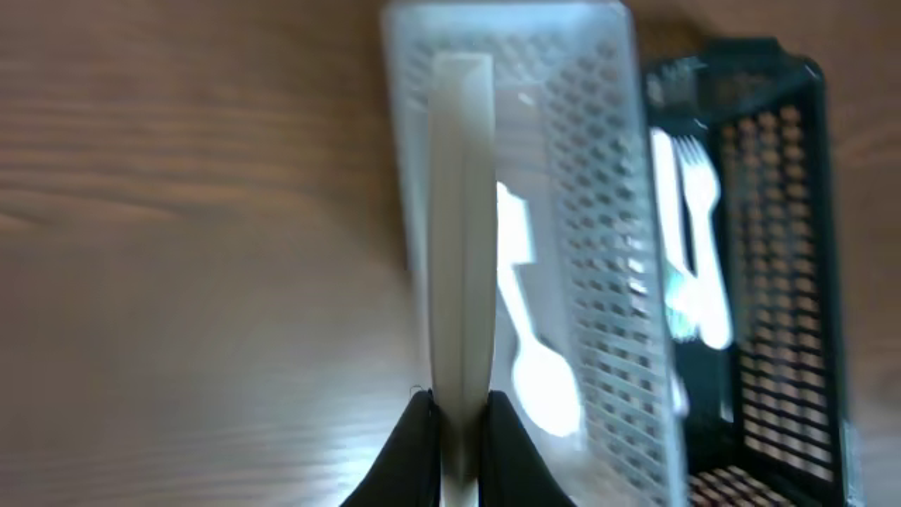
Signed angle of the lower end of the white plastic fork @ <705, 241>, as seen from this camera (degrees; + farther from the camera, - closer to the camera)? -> 8
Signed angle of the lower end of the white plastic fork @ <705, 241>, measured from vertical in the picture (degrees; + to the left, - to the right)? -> -7
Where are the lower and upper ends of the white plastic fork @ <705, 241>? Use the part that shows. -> <718, 348> and <692, 135>
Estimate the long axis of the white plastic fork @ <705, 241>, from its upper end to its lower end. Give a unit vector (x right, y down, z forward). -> (0.17, 0.98, 0.08)
